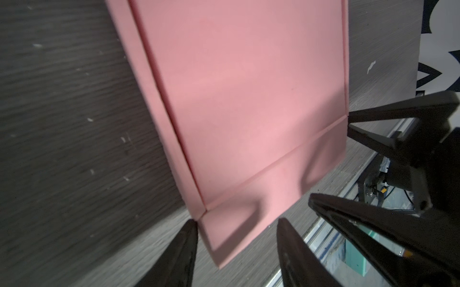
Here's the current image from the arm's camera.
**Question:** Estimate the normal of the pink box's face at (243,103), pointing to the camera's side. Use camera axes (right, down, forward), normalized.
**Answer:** [0.51, 0.19, -0.84]

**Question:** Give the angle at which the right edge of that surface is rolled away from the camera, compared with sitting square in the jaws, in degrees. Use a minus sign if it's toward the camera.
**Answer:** 32

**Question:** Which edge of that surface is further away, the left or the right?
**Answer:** Right

